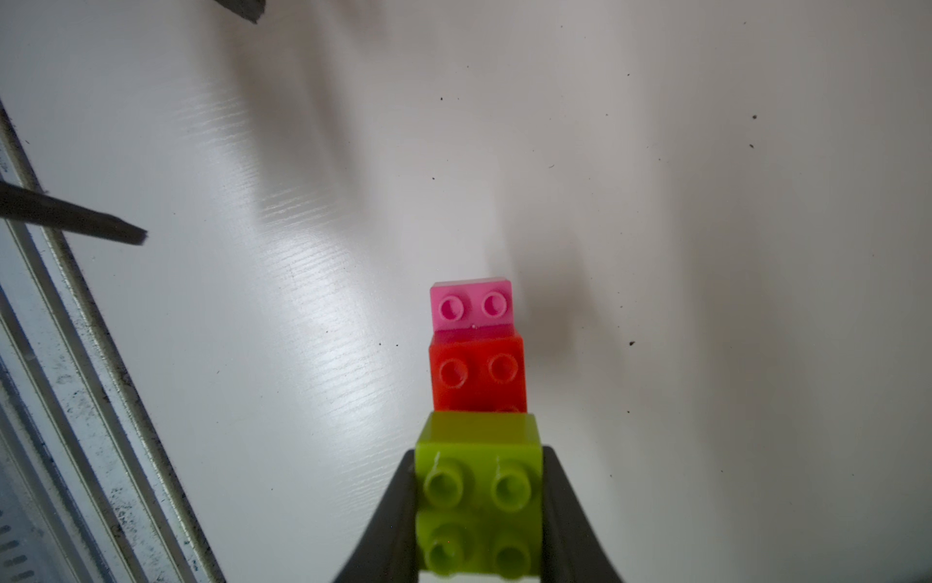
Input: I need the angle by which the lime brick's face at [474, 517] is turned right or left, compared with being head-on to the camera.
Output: left by 1°
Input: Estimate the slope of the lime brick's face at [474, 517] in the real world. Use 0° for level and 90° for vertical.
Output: 9°
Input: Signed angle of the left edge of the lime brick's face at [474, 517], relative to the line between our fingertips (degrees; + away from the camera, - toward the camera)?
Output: 1
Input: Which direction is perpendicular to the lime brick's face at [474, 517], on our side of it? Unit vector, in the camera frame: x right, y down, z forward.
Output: [-0.04, -0.01, -1.00]
